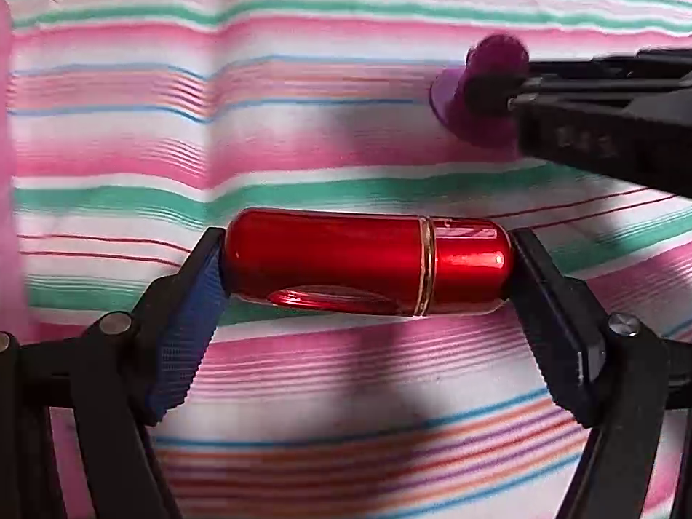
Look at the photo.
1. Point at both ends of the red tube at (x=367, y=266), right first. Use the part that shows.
(x=512, y=270) and (x=223, y=250)
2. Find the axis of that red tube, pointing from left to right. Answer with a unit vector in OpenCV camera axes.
(1.00, 0.08, -0.05)
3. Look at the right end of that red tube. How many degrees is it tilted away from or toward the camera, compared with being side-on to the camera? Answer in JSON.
{"direction": "none", "degrees": 0}
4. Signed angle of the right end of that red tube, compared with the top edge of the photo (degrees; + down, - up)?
4
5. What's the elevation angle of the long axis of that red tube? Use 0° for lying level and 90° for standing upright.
6°
